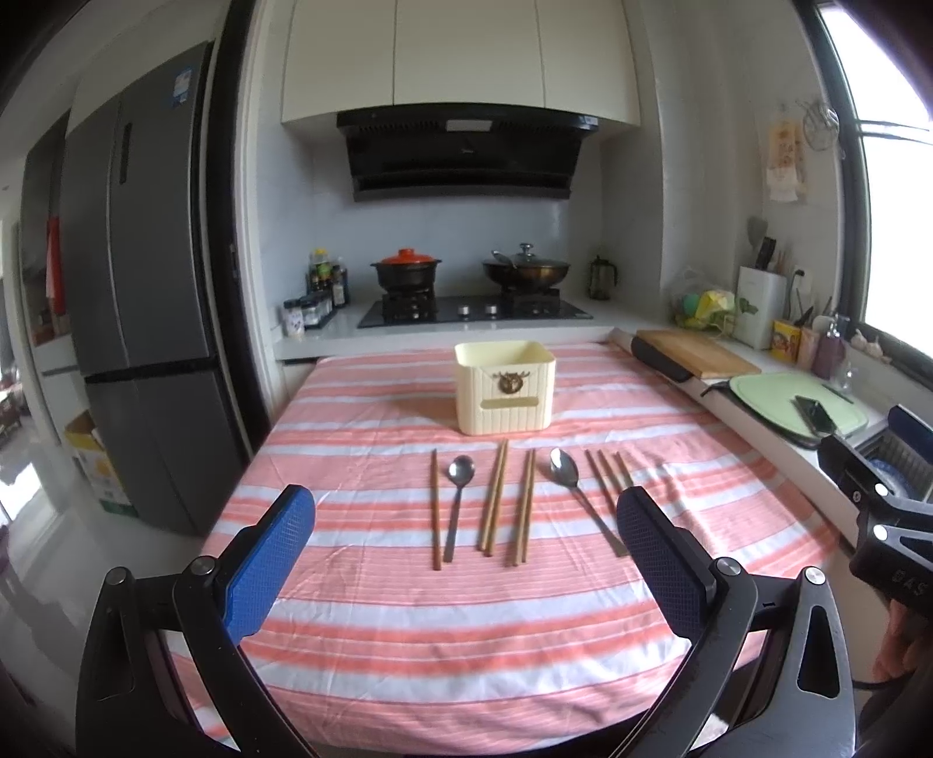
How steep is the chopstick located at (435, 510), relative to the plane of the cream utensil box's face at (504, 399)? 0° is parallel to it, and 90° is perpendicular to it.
89°.
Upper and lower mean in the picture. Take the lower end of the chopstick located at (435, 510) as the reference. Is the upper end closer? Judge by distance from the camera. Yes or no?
No.
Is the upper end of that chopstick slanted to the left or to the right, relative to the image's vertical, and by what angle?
To the left by 1°.
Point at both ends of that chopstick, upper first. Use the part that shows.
(434, 449) and (437, 570)
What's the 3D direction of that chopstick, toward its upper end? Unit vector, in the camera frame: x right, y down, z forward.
(-0.08, -0.40, 0.91)
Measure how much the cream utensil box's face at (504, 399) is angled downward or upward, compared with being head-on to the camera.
Downward by 27°.
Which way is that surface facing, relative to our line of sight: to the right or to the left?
To the right.
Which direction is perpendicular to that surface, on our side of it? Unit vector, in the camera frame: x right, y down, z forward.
(0.10, 0.39, -0.92)
